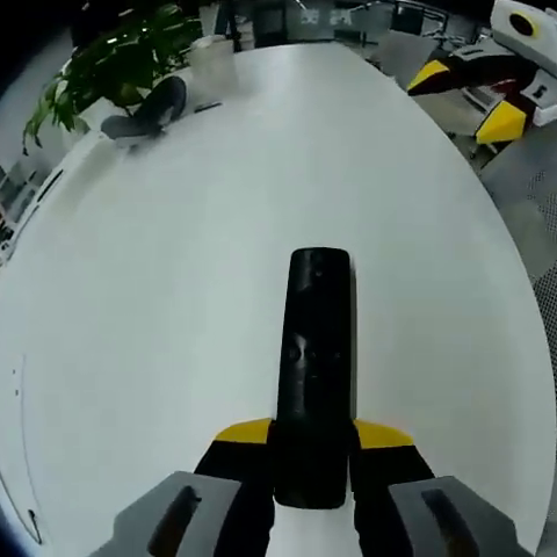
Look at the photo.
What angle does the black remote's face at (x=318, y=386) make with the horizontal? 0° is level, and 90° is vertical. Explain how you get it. Normal (right, down, forward): (-0.13, -0.49, -0.86)
Up: (-0.16, -0.47, -0.87)
Result: 2 degrees
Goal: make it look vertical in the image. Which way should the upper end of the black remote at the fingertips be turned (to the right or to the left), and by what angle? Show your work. Ends: upper (x=325, y=247); lower (x=305, y=508)
Result: turn it 4 degrees to the left
